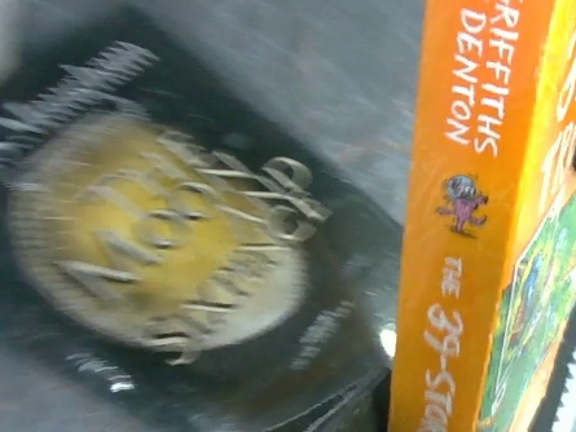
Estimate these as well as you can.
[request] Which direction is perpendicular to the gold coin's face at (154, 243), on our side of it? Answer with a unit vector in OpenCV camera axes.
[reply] x=0.24, y=-0.21, z=-0.95
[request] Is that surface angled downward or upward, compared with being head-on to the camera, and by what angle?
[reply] 10 degrees upward.
